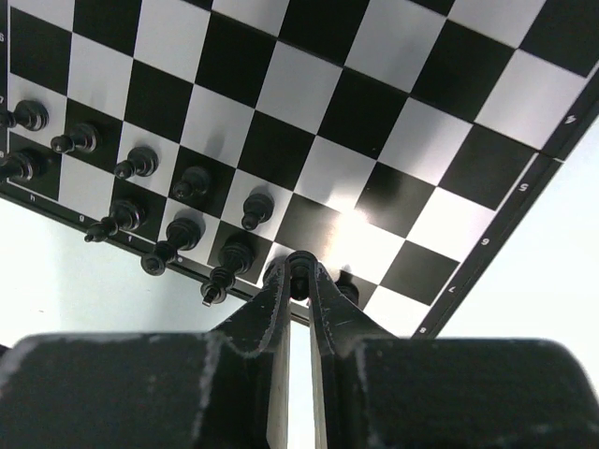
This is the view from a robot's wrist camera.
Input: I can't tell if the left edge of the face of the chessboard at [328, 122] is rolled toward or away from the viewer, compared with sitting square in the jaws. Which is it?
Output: away
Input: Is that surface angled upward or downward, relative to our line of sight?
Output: down
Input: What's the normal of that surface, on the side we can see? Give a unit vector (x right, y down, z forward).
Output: x=-0.16, y=0.41, z=-0.90
